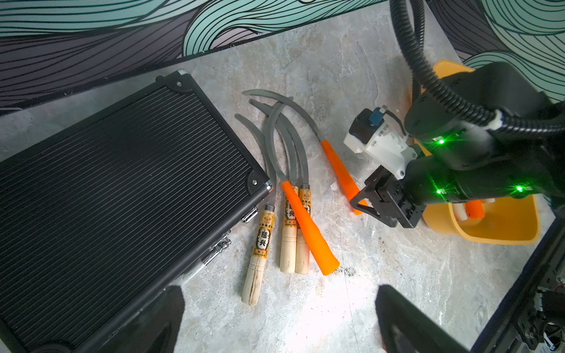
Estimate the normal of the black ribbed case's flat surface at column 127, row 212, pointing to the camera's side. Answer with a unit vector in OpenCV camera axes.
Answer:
(0.28, -0.21, -0.93)
